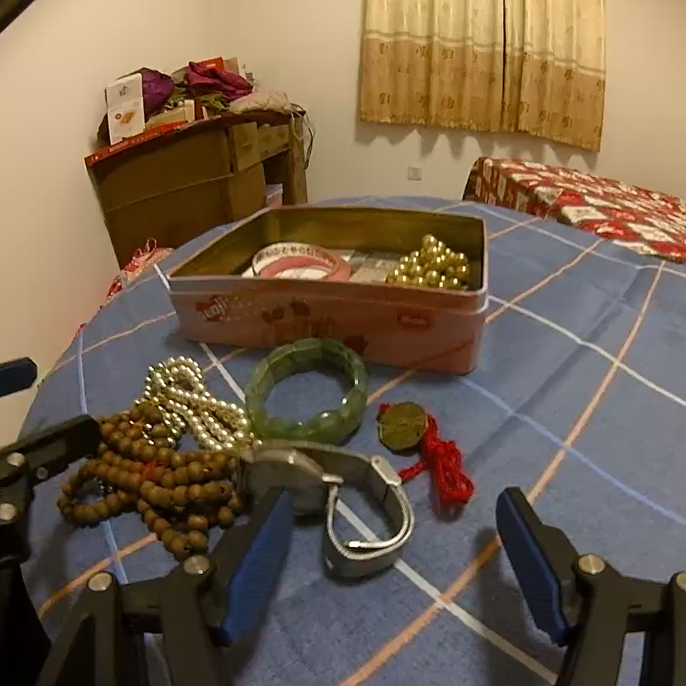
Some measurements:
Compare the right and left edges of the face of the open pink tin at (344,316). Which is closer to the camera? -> right
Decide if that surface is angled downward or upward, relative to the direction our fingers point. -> down
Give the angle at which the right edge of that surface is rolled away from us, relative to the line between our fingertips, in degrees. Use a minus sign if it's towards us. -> -12
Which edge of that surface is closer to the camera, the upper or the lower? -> upper
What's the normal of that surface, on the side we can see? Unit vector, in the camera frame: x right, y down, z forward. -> (-0.31, 0.53, -0.79)
